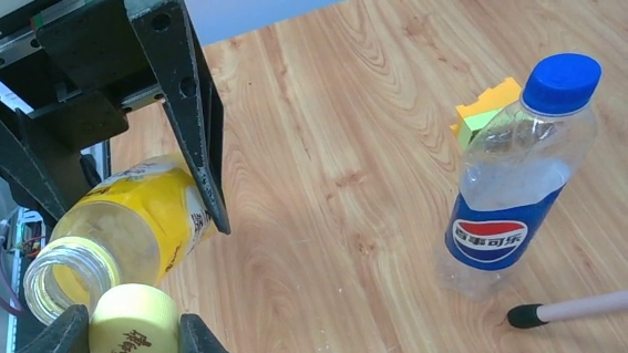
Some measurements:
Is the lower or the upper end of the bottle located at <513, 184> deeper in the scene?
lower
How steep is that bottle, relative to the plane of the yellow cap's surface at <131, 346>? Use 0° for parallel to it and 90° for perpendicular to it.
21°
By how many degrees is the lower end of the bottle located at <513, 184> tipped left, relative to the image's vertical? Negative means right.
26
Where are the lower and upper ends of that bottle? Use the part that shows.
<459, 293> and <578, 54>
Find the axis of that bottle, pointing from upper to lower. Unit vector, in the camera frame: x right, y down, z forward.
(-0.02, 0.74, 0.67)
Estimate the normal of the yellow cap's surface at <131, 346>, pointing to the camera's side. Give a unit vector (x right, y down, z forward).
(0.13, 0.35, -0.93)
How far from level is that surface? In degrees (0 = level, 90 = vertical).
61°
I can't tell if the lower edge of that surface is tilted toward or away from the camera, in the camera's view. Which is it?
away
